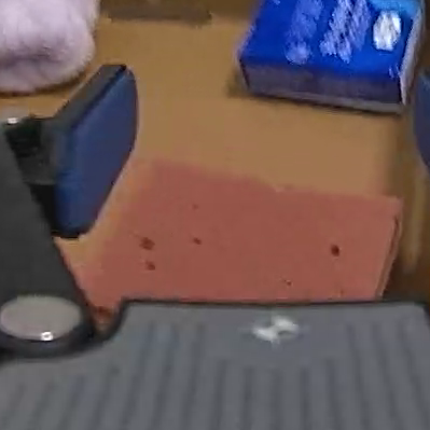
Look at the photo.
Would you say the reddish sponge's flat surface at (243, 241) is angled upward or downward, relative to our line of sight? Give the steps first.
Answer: Normal (right, down, forward): (-0.15, -0.70, -0.70)
Result: Upward.
